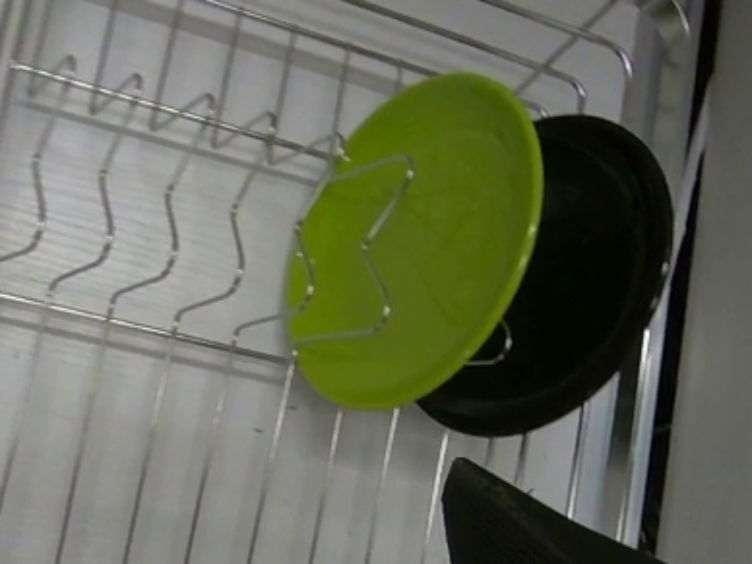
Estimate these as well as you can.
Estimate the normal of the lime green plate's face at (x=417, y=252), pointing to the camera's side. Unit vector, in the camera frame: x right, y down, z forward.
(-0.69, -0.31, -0.66)
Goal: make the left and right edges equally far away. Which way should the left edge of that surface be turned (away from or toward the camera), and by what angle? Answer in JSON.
{"turn": "toward", "degrees": 44}
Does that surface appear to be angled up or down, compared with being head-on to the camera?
Up
